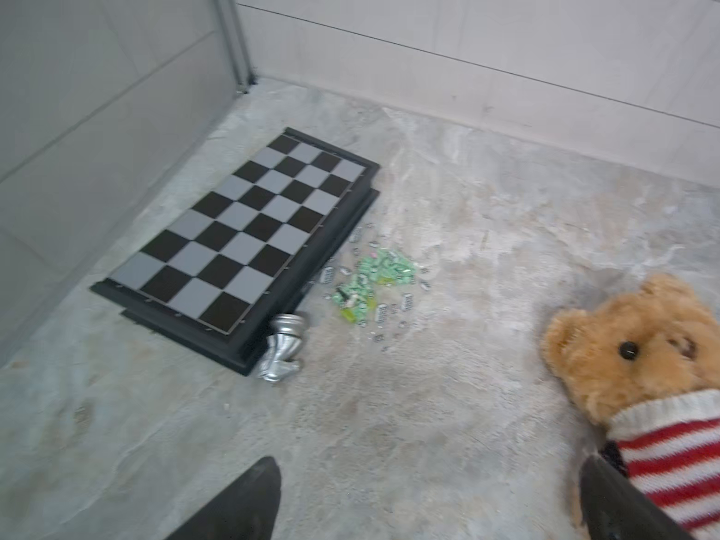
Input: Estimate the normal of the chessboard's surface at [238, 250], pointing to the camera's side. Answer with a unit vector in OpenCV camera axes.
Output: x=-0.01, y=-0.60, z=-0.80
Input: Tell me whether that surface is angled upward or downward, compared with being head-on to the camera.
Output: Up.
